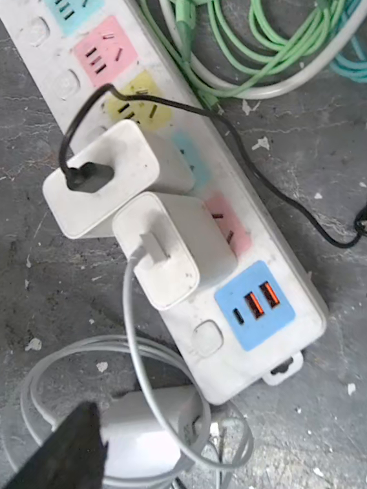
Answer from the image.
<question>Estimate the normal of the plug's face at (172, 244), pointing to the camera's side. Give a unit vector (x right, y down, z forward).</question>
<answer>[-0.37, 0.06, -0.93]</answer>
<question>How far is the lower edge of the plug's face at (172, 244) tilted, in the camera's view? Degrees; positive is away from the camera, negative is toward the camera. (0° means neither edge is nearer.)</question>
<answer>4</answer>
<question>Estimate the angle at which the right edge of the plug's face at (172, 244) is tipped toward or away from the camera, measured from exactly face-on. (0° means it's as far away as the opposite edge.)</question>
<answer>23 degrees toward</answer>
